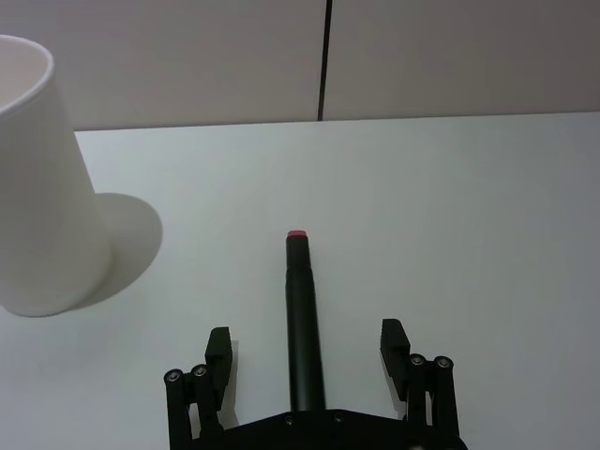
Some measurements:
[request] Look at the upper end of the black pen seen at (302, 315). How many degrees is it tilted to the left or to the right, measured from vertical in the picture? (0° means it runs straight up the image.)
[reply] 4 degrees left.
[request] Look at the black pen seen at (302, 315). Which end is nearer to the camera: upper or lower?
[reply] Lower.
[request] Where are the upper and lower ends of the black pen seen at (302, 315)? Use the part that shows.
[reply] (296, 230) and (309, 410)
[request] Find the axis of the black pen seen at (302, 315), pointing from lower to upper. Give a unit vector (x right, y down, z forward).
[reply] [-0.06, -0.76, 0.64]
